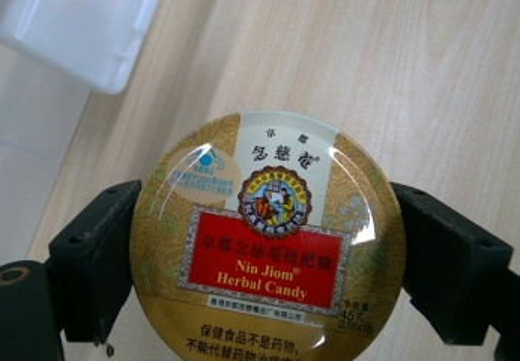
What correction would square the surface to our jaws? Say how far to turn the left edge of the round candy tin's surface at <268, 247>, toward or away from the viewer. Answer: turn it toward the viewer by 3 degrees
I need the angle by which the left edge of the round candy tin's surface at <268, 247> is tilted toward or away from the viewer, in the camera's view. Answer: toward the viewer by 4 degrees
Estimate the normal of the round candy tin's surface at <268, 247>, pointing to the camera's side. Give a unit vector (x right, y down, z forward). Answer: x=0.04, y=-0.06, z=-1.00
